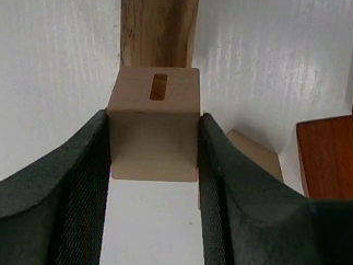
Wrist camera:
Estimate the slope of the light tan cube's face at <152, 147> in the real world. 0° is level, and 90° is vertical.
5°
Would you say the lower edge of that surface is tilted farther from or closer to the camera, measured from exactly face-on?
farther from the camera
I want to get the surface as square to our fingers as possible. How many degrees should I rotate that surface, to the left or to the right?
turn it to the right by 3°
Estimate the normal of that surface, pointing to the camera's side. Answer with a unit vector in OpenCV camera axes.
x=-0.05, y=0.56, z=-0.82
